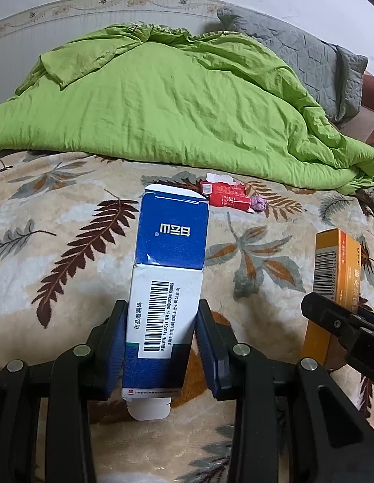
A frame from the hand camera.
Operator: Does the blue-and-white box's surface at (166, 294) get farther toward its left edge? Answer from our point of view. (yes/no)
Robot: No
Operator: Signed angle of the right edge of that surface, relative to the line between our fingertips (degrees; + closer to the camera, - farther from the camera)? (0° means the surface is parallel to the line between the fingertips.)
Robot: -11
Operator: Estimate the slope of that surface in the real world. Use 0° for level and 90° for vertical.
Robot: 50°
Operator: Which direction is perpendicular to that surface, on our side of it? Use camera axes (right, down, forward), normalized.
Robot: [0.31, 0.02, -0.95]
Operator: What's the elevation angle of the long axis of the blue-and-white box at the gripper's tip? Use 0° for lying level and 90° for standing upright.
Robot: 49°
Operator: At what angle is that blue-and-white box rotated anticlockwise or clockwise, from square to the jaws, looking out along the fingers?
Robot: Clockwise by 6°
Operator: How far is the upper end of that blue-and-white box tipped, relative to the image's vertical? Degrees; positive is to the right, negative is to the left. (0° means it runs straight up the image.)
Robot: 6
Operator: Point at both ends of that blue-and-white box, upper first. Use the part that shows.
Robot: (176, 186) and (153, 404)
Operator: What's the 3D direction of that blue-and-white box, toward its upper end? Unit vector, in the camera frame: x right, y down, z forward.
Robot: [0.10, -0.99, 0.01]
